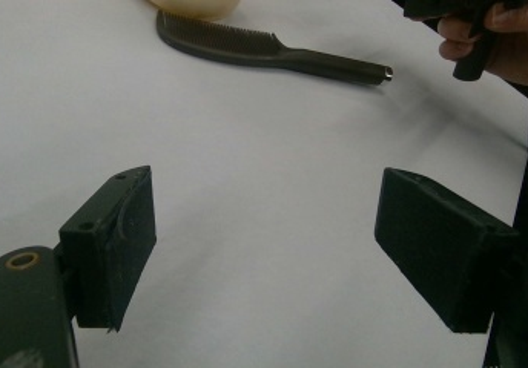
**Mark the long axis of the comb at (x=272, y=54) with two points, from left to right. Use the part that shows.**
(x=155, y=29) and (x=390, y=80)

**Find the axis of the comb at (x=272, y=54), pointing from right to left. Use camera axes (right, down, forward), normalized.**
[-0.92, -0.08, -0.39]

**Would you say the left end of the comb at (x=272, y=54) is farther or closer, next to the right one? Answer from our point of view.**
closer

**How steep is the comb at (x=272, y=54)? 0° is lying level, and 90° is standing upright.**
3°

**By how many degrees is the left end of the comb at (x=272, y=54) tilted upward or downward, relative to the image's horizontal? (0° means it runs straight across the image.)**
up by 12°

